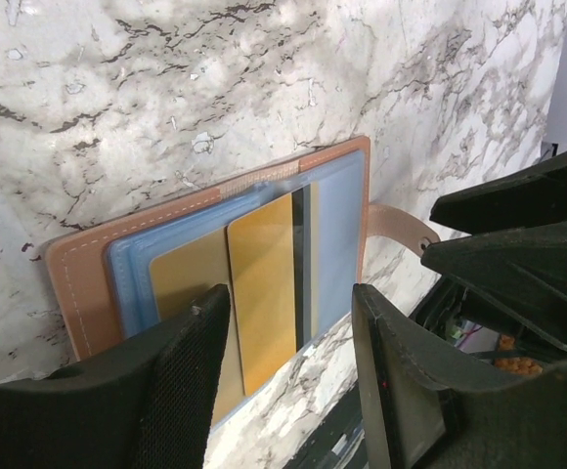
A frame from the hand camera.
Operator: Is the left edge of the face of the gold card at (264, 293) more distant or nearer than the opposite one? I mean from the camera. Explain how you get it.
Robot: Normal (right, down, forward): (0.75, 0.27, -0.61)
Result: nearer
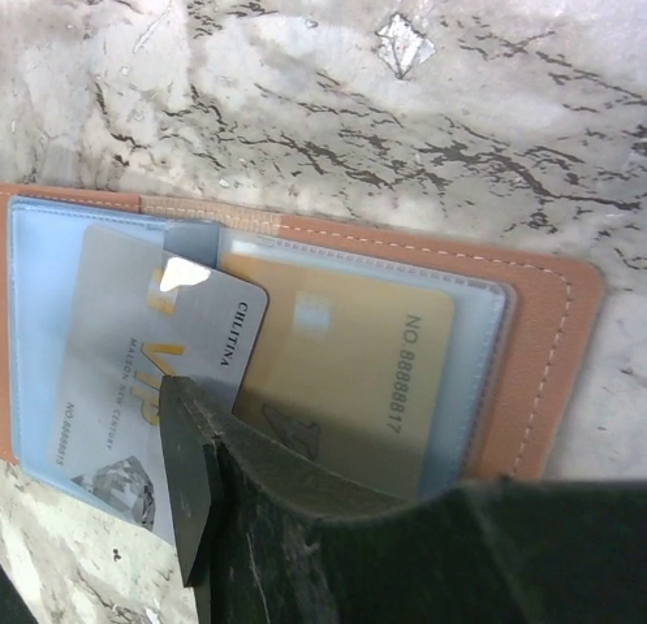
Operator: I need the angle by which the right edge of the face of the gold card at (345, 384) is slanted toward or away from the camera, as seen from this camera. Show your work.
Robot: Normal (right, down, forward): (-0.38, 0.12, -0.92)
Result: toward by 21 deg
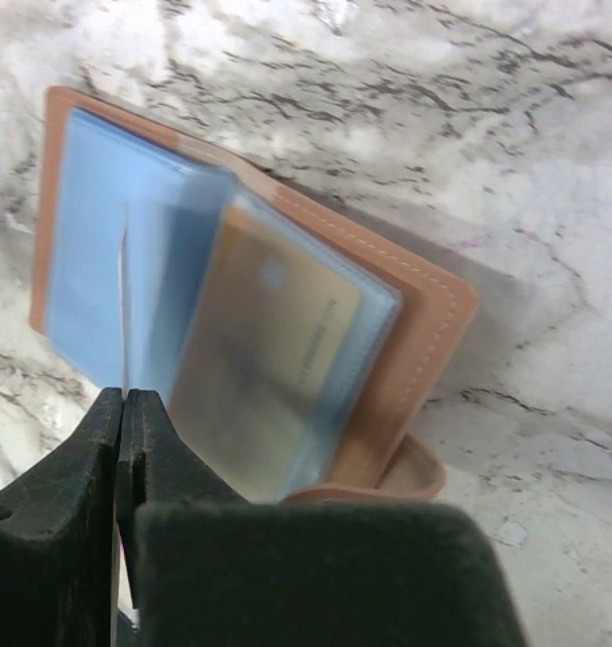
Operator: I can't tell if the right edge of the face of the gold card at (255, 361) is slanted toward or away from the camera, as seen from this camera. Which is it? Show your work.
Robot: Normal (right, down, forward): (-0.67, 0.12, -0.74)
Result: toward
